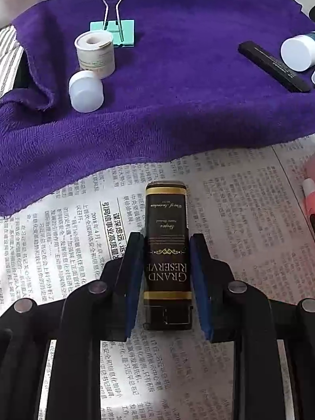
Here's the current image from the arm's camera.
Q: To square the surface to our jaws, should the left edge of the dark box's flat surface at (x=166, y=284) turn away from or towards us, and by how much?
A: turn it away from us by 1 degree
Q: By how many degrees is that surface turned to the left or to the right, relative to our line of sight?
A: right by 2 degrees
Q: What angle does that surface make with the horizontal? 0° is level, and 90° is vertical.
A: 4 degrees
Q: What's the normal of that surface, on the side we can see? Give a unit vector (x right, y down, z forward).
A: (-0.01, -0.31, -0.95)
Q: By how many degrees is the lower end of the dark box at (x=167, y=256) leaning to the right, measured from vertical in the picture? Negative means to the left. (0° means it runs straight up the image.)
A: 1
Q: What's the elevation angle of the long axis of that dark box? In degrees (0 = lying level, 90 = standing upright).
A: 1 degree
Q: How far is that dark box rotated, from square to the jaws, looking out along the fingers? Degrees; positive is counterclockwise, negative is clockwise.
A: 2
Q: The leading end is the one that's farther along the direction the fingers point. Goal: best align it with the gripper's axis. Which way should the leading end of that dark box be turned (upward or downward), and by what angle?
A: turn it down by 47 degrees
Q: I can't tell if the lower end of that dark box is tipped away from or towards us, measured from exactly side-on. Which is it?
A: towards
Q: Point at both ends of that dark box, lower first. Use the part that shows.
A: (x=168, y=330) and (x=165, y=181)
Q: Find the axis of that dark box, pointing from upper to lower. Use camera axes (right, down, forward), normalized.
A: (0.01, 0.94, -0.34)
